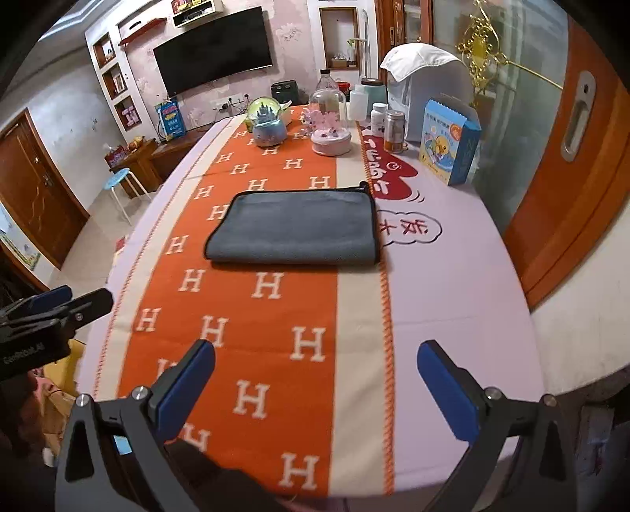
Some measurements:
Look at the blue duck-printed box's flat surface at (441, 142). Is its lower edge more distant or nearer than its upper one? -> More distant.
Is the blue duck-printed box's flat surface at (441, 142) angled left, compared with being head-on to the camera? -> Yes.
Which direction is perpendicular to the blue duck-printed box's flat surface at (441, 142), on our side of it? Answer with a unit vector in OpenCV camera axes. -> [-0.94, 0.31, -0.11]
